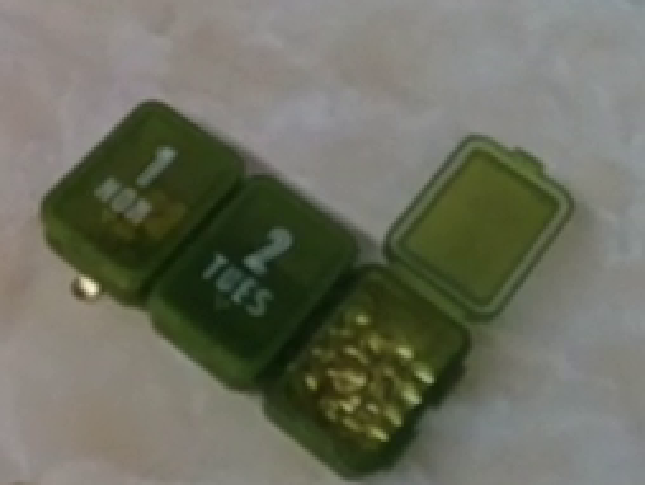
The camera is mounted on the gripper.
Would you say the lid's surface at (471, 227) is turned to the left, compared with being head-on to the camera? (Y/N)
N
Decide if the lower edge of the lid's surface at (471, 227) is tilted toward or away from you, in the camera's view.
Toward me
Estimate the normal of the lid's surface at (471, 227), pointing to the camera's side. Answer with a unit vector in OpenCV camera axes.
(0.22, -0.48, -0.85)
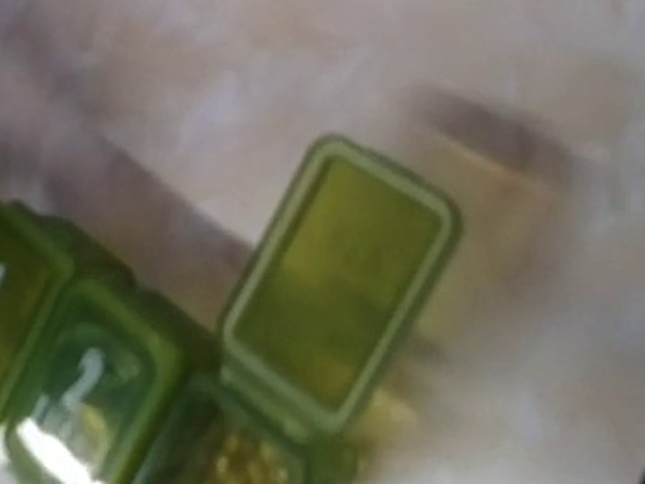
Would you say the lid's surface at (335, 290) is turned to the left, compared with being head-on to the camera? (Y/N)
Y
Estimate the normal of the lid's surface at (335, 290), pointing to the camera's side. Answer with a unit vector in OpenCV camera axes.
(-0.48, -0.11, -0.87)
